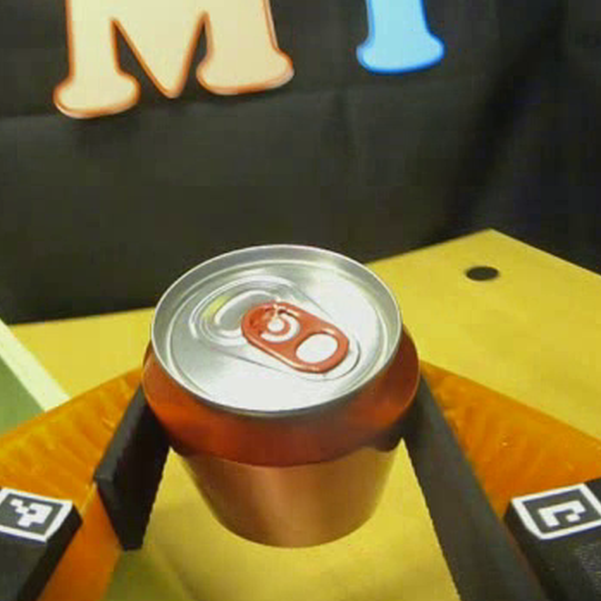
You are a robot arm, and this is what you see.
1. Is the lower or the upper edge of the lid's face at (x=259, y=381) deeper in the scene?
the upper edge
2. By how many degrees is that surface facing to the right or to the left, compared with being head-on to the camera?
7° to the left
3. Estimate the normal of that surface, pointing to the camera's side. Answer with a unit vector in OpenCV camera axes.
x=-0.06, y=-0.47, z=-0.88
